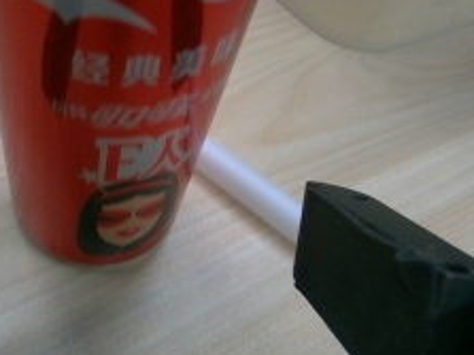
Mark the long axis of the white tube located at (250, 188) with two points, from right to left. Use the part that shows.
(306, 230) and (199, 149)

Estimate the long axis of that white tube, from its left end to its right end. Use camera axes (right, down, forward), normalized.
x=0.76, y=0.60, z=-0.24

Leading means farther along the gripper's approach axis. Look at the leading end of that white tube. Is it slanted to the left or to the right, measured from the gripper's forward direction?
To the left

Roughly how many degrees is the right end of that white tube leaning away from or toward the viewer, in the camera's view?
Toward the viewer by 12°

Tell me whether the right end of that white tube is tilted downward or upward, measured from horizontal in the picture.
Downward

